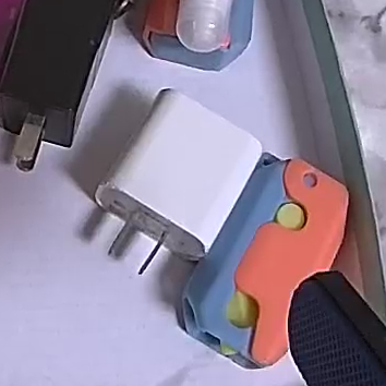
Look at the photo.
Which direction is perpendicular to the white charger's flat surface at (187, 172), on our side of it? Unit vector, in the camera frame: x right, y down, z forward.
x=0.24, y=-0.27, z=-0.93
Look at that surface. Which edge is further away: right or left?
the right edge
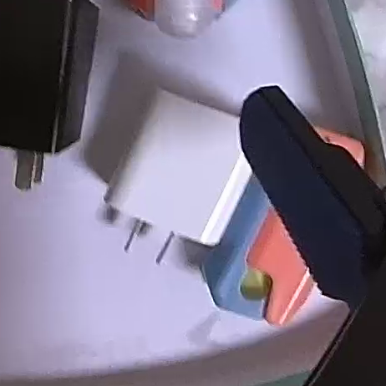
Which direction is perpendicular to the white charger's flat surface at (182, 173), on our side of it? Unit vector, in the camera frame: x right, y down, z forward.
x=0.03, y=0.21, z=-0.98
